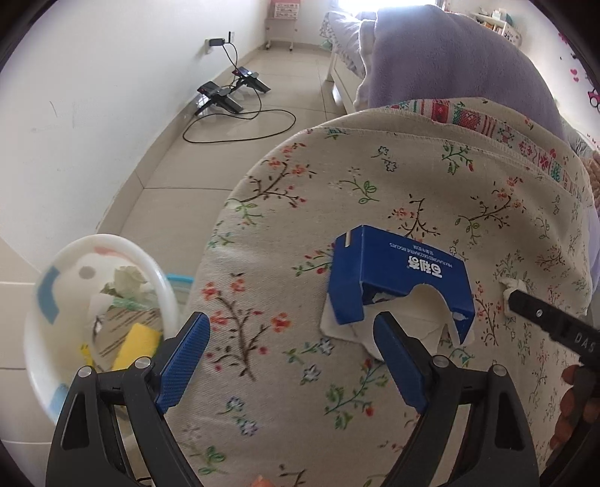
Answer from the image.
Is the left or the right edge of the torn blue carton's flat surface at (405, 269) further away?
right
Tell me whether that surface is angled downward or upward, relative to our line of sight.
up
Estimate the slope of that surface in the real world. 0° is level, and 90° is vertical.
6°
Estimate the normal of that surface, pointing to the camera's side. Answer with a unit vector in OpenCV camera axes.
x=0.14, y=-0.60, z=-0.79
